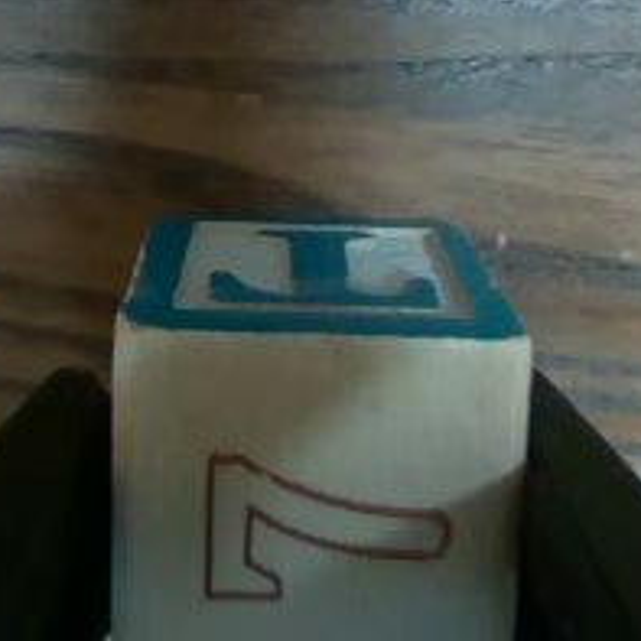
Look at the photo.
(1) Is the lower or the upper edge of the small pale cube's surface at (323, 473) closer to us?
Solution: the upper edge
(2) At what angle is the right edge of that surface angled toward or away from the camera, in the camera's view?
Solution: away from the camera by 2 deg
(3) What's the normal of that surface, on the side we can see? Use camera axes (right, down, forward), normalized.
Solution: (0.03, 0.32, -0.95)
